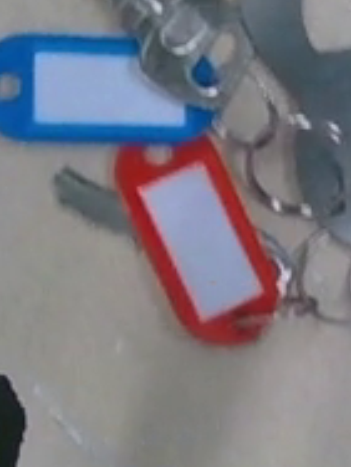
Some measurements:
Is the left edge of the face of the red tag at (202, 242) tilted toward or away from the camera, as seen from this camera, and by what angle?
5 deg toward
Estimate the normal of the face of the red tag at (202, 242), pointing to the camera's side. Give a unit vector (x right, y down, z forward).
(0.06, -0.02, -1.00)
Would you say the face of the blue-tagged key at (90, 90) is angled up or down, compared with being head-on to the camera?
Up
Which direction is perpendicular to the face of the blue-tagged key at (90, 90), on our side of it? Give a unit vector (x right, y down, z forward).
(0.11, -0.10, -0.99)
